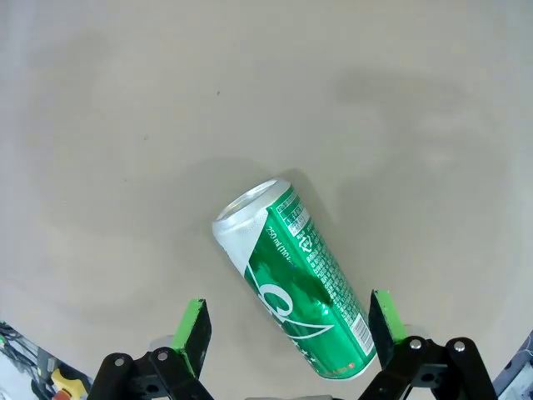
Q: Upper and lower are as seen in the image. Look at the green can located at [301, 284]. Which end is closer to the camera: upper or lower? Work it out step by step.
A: Ends: upper [243, 193]; lower [360, 374]
Axis, lower to upper (right, down, forward): x=-0.52, y=-0.84, z=-0.15
Result: The upper end.
